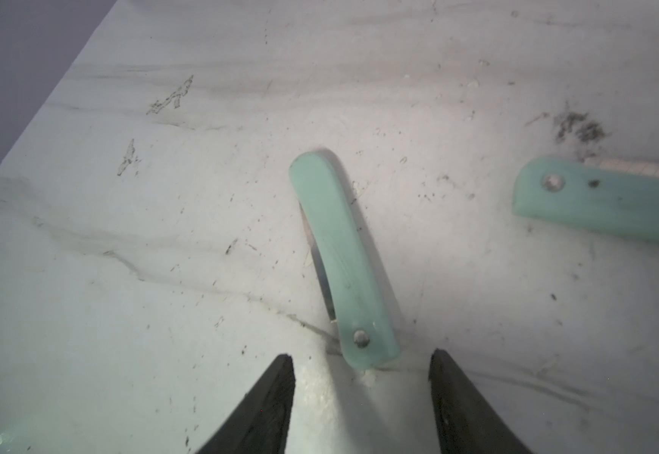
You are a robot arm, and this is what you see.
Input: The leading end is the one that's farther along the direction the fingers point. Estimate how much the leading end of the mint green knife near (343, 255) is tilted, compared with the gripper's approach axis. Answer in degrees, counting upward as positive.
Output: 44
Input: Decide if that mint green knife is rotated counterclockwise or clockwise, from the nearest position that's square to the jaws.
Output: CCW
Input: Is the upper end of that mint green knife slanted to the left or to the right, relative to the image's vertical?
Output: Left
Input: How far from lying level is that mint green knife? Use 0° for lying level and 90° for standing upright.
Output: 2°
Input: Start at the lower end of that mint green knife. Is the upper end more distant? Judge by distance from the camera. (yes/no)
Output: Yes
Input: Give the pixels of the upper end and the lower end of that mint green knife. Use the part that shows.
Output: (309, 151) and (380, 366)
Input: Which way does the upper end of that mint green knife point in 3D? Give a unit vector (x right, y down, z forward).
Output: (-0.31, -0.89, 0.34)
